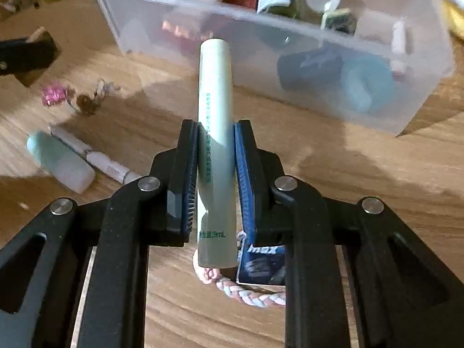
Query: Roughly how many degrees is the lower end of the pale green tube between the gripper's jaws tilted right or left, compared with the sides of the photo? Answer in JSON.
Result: {"direction": "none", "degrees": 0}
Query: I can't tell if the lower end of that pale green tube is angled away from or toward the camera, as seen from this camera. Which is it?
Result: Toward
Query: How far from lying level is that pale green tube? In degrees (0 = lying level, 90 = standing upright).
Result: 12 deg
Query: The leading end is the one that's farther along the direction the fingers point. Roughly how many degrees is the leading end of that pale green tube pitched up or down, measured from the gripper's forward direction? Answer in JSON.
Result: {"direction": "up", "degrees": 41}
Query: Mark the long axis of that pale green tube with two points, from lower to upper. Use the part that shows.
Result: 215,269 and 215,38
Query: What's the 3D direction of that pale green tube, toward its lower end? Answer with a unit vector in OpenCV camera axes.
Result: (0.02, 0.98, -0.19)
